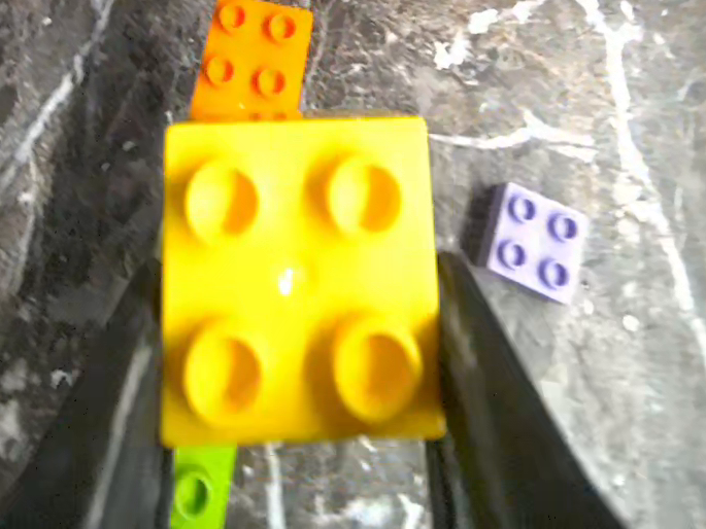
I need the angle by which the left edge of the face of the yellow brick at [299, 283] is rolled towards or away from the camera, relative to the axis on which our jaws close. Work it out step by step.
Normal (right, down, forward): x=0.10, y=0.19, z=-0.98
Line between the fingertips: x=1.00, y=-0.02, z=0.08
Result: 1° towards.
